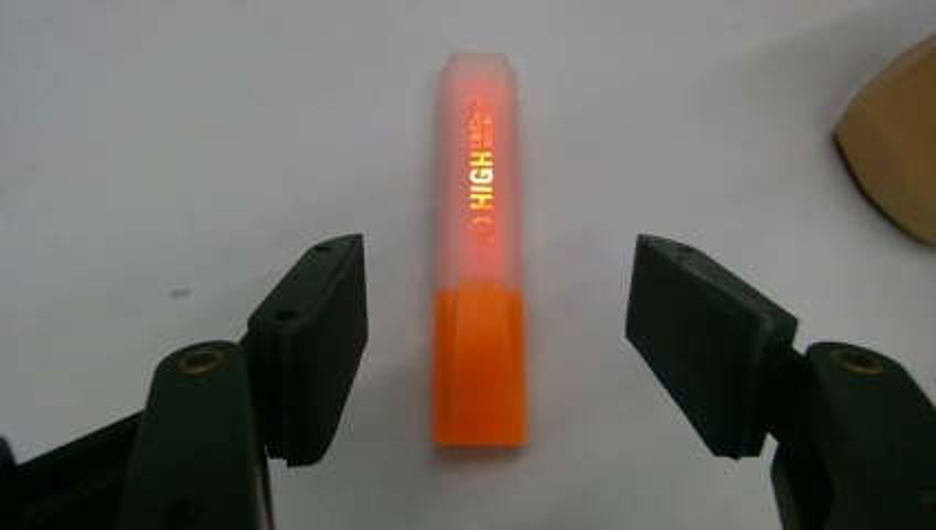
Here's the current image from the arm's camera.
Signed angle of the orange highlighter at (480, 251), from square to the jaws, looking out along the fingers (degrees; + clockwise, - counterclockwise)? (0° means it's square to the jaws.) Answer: 0
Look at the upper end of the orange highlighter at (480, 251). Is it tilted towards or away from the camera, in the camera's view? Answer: Away from the camera
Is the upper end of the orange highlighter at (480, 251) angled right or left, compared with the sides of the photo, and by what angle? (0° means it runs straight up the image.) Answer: 0 deg
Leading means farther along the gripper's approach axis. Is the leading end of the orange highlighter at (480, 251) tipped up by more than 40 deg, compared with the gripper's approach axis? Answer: Yes
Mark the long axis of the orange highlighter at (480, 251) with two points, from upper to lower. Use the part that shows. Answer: (478, 53) and (481, 445)
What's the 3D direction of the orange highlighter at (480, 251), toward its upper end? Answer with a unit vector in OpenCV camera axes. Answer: x=0.00, y=-0.95, z=0.31
